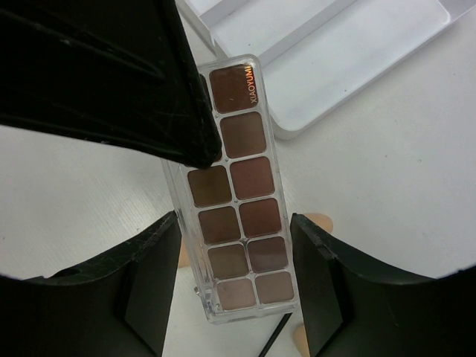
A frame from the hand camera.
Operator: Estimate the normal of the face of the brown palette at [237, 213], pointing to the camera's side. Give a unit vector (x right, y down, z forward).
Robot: (0.01, 0.22, -0.97)
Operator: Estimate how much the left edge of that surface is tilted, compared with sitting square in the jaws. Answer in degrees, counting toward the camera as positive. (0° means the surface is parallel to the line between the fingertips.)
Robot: 1
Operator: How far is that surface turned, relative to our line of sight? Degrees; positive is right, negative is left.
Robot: 1
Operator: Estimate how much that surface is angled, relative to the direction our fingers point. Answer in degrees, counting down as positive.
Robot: -36
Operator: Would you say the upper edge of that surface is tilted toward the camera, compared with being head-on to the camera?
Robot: Yes.
